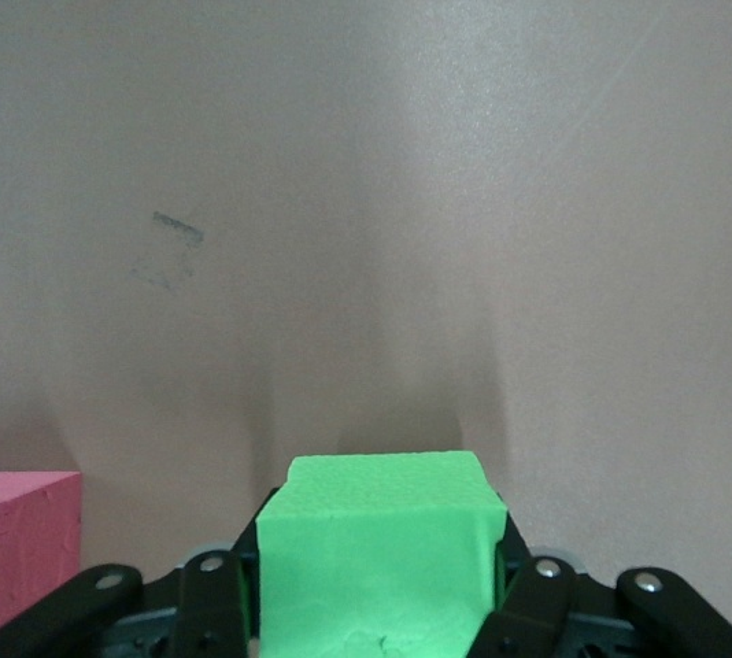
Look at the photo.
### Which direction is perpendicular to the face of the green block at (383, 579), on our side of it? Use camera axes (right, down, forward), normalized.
[0.00, -0.04, -1.00]

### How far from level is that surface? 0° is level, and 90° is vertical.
5°.

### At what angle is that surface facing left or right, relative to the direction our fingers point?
6° right.

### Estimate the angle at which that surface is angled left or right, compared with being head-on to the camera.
3° right.

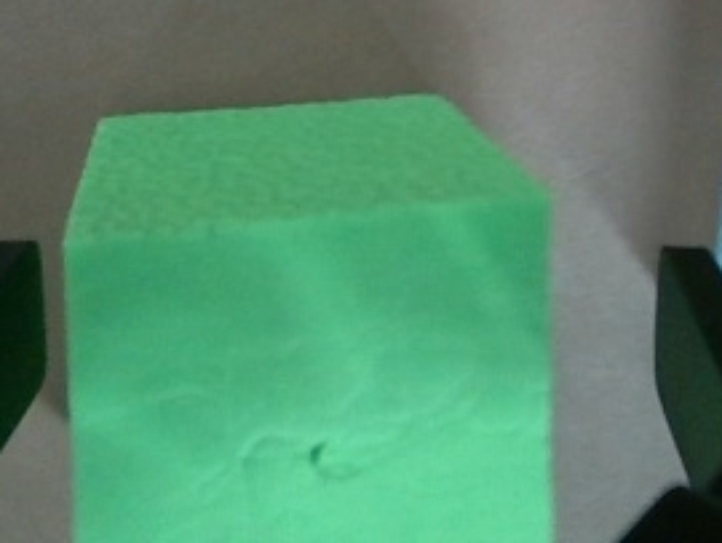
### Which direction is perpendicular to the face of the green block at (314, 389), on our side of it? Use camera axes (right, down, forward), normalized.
[0.19, 0.37, -0.91]

